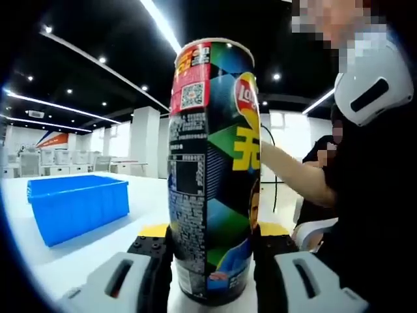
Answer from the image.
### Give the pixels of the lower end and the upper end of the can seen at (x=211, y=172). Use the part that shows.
(x=207, y=304) and (x=217, y=38)

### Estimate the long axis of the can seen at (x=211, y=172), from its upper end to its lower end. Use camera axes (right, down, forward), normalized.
x=-0.04, y=1.00, z=-0.03

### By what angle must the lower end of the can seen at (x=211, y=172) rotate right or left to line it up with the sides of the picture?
turn it 2° right

